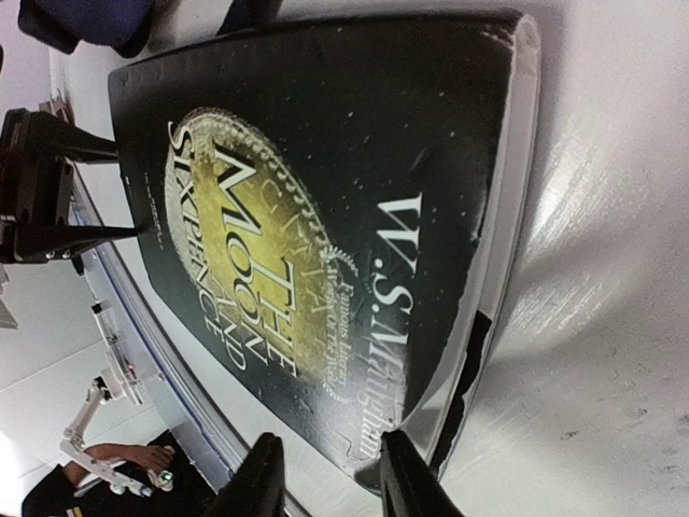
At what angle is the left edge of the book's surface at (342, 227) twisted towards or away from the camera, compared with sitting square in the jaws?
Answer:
41° away
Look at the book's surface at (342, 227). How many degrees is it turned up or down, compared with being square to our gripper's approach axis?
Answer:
1° down
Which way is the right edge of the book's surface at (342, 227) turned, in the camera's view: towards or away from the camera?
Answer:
towards
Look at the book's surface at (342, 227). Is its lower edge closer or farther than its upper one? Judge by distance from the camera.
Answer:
farther
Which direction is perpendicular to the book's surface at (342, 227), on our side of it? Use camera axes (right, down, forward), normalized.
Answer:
x=-0.64, y=0.36, z=-0.68
